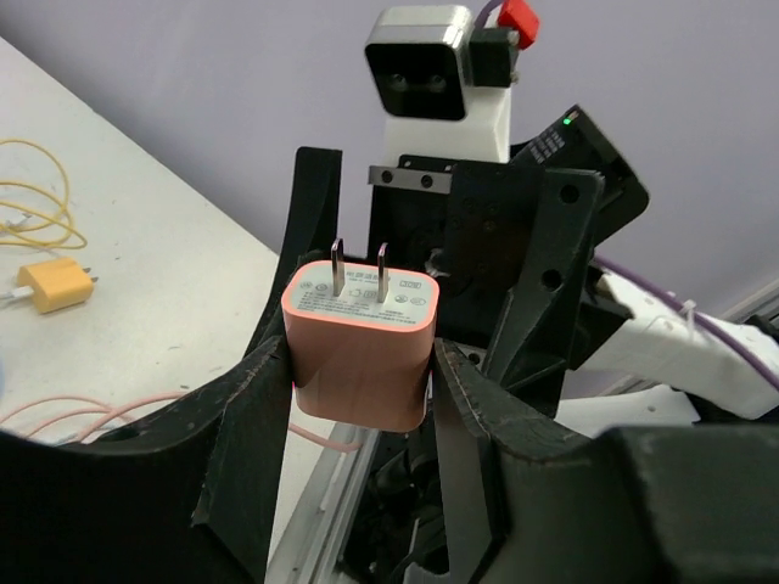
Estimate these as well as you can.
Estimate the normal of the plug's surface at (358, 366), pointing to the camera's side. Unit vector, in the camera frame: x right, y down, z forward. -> [-0.16, 0.59, -0.79]
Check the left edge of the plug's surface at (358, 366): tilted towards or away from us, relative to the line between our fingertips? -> away from us
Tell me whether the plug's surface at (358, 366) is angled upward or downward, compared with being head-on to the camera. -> downward
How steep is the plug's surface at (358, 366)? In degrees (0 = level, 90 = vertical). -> 85 deg
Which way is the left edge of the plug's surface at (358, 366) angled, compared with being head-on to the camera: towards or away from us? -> away from us
